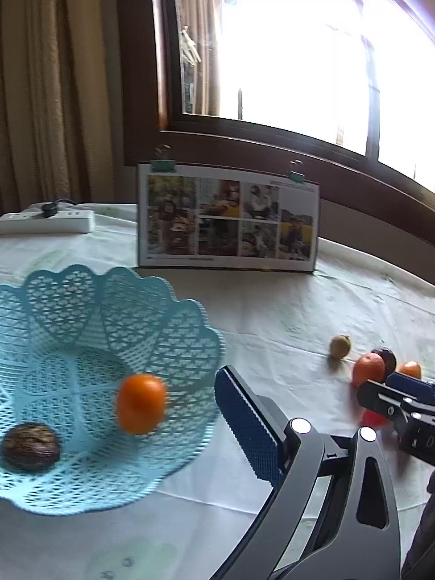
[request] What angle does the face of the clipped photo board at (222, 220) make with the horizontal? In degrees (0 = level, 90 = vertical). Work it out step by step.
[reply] Normal (right, down, forward): x=0.30, y=0.29, z=-0.91
Up: x=0.19, y=-0.82, z=-0.54
Result: 72°
